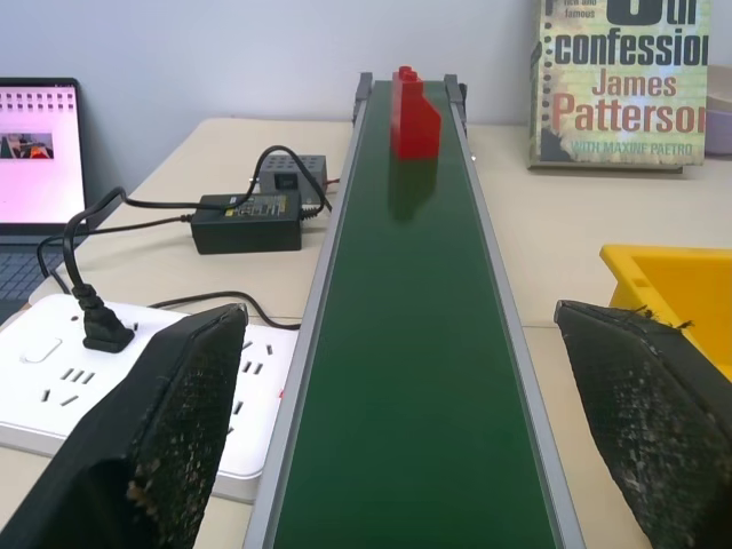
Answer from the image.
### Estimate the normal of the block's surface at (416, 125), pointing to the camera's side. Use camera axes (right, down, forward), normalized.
x=0.11, y=0.64, z=-0.76

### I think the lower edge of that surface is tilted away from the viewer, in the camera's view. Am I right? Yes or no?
Yes.

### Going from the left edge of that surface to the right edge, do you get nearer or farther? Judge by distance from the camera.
Farther.

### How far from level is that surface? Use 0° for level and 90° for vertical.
87°.

